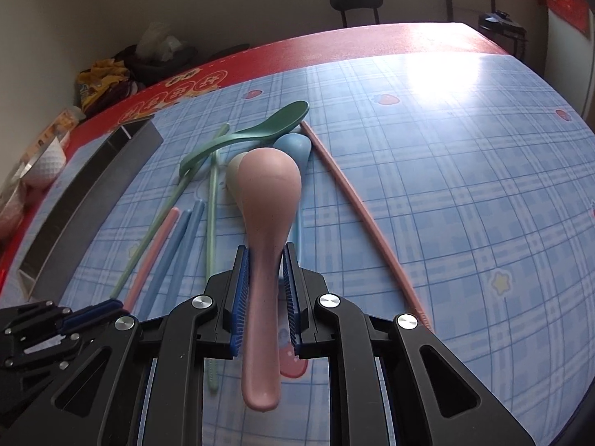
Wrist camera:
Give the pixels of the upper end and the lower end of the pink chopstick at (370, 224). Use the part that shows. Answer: (301, 122) and (427, 331)
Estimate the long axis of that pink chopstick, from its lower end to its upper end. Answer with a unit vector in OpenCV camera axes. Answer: [-0.31, -0.75, 0.58]
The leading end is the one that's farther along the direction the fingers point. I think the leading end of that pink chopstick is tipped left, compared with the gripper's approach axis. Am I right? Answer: Yes
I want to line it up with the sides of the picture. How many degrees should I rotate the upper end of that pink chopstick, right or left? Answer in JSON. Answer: {"turn": "right", "degrees": 31}
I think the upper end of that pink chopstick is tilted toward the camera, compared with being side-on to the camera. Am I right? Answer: No
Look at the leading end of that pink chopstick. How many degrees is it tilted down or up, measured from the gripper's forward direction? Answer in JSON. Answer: {"direction": "up", "degrees": 29}
